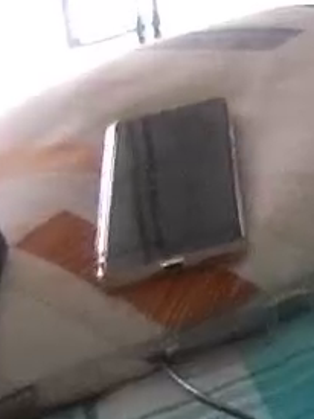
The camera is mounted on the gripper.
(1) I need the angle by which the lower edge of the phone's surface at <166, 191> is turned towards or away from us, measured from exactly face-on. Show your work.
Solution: Normal (right, down, forward): x=-0.18, y=-0.83, z=-0.53
Result: towards by 58 degrees
